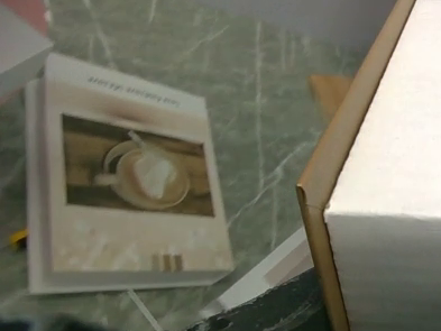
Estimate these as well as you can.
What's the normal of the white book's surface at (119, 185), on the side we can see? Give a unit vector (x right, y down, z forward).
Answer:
x=0.53, y=-0.47, z=-0.71
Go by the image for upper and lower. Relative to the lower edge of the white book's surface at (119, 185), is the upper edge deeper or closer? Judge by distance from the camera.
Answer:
deeper
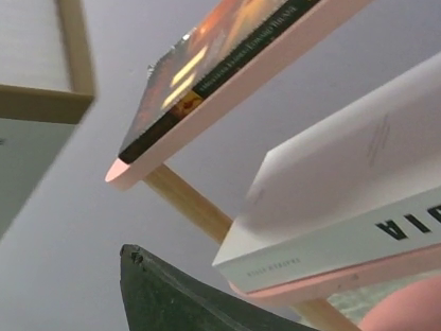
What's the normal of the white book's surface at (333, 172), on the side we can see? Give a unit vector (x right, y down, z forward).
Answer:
x=-0.70, y=-0.67, z=-0.25
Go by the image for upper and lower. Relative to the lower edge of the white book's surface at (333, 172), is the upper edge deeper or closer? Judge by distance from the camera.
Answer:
deeper
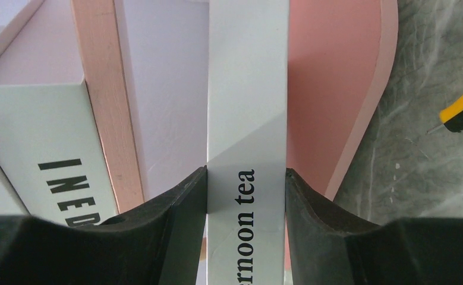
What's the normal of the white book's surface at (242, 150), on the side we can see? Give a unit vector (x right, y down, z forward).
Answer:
x=-0.09, y=0.03, z=-1.00
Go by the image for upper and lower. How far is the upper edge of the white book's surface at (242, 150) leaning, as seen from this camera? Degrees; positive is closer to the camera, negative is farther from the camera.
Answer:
3
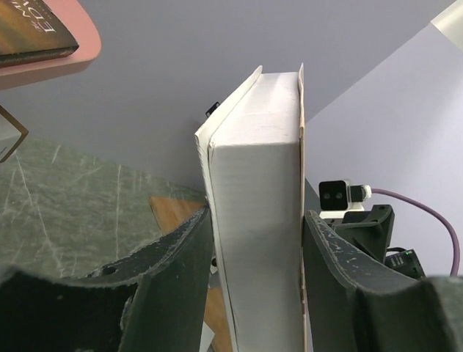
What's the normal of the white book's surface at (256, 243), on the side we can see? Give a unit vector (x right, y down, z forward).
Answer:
x=-0.13, y=0.43, z=-0.89
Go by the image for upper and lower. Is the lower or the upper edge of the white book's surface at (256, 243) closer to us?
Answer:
the upper edge
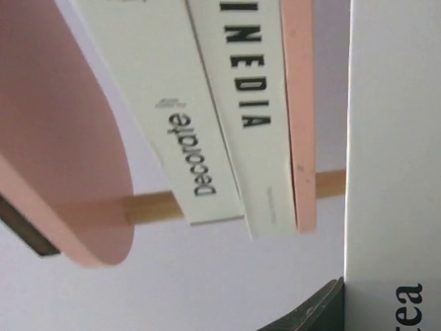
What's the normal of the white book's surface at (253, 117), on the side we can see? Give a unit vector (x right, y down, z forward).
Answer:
x=0.04, y=0.78, z=-0.62
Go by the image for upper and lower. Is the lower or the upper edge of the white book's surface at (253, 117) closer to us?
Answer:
the upper edge
